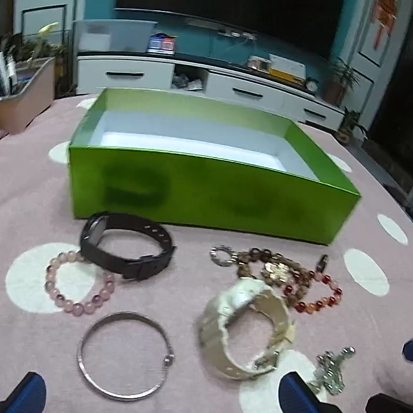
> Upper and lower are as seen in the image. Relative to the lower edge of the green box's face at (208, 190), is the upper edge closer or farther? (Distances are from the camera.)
closer
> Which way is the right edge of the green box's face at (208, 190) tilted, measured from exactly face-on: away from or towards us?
away
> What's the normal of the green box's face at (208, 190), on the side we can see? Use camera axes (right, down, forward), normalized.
[0.13, 0.61, -0.78]
